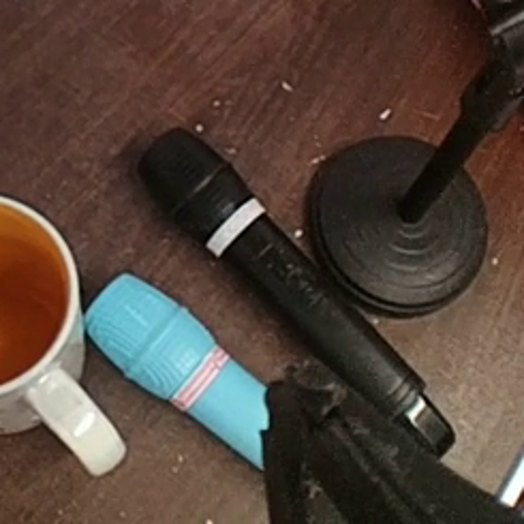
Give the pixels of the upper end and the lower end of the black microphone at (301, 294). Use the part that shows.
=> (152, 144) and (450, 446)
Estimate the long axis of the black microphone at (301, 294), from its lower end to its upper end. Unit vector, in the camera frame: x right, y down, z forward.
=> (-0.71, -0.71, 0.04)
